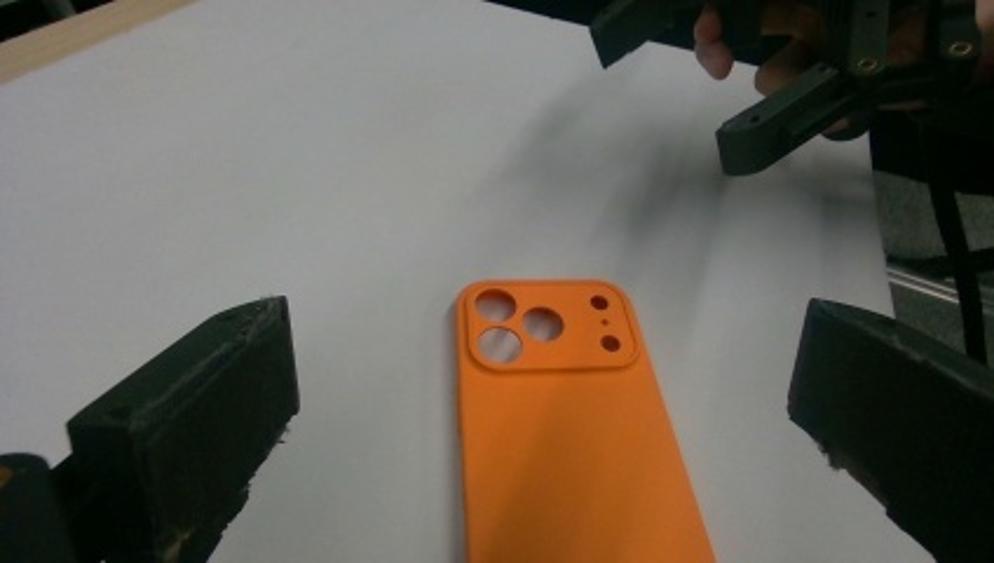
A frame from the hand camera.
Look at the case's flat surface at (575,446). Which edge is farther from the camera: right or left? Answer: the right edge
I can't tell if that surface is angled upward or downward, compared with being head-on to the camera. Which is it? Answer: upward
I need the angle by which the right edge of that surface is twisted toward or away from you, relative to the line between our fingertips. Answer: away from me by 5 degrees
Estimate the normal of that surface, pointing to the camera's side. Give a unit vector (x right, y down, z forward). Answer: x=0.09, y=-0.63, z=-0.77
